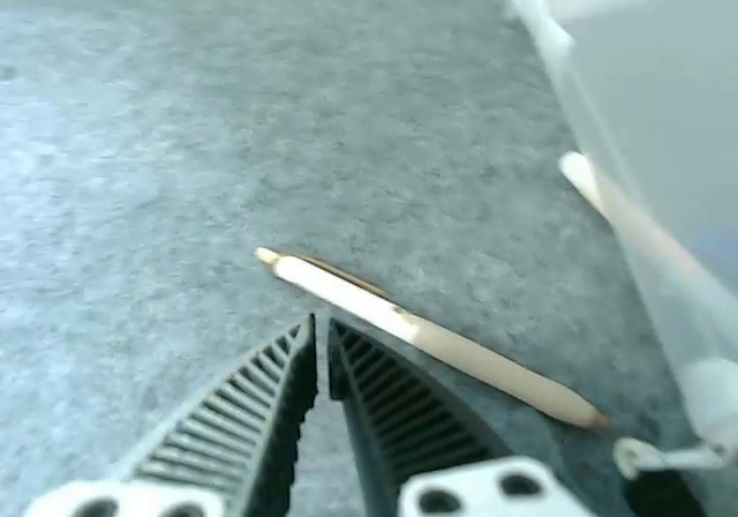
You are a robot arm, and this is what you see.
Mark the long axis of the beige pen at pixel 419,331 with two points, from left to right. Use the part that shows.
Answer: 258,246 and 603,429
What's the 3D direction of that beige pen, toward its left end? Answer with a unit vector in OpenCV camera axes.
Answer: [-0.84, -0.41, 0.36]
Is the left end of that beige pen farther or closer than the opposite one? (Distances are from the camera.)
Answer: Farther
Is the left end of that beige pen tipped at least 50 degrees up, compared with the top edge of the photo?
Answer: No
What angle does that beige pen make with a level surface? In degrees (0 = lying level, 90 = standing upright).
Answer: 0 degrees
